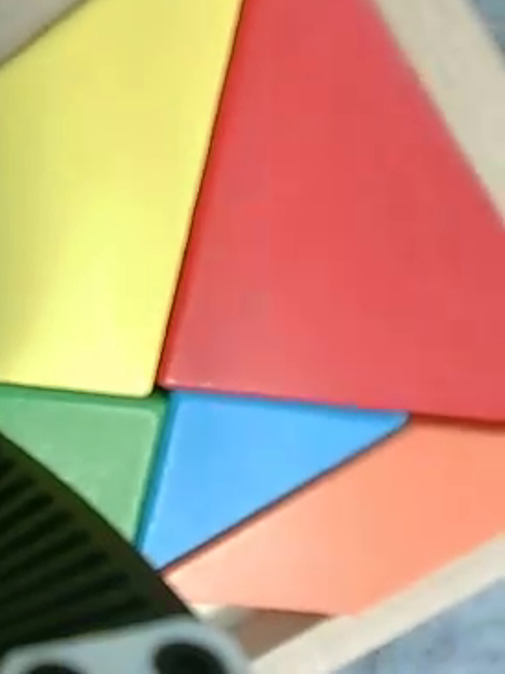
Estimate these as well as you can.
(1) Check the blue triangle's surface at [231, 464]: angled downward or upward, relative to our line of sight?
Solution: Down
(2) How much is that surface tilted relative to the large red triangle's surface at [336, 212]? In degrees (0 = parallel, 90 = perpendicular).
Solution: 1 degree
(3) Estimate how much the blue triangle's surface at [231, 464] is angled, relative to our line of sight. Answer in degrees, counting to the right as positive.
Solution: 21
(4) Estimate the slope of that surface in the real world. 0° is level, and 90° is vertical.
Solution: 1 degree
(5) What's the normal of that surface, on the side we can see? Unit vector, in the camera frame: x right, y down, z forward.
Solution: [0.33, 0.44, -0.84]
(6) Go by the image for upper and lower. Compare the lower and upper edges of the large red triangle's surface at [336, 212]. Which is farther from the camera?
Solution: Lower
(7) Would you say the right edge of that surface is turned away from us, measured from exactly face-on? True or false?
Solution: True
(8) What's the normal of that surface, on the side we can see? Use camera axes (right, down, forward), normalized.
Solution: [0.34, 0.42, -0.84]
